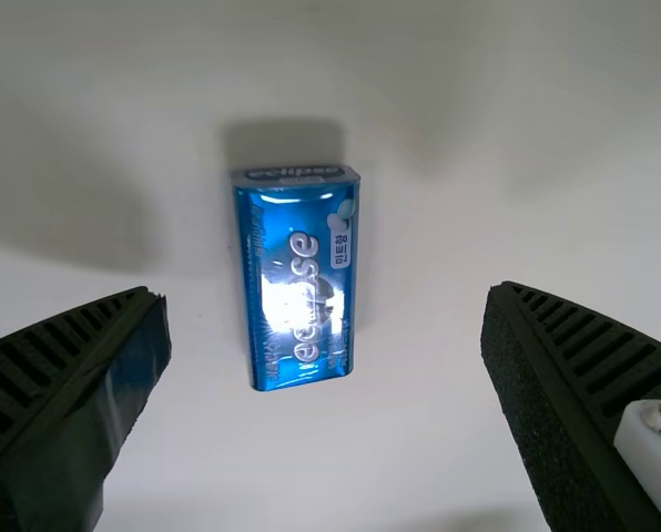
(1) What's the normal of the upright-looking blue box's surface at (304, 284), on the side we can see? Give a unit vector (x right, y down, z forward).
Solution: (0.28, 0.45, -0.85)
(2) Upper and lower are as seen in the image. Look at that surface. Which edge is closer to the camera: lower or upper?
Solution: Upper
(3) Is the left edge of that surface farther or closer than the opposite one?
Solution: Closer
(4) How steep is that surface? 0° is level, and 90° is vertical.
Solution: 1°
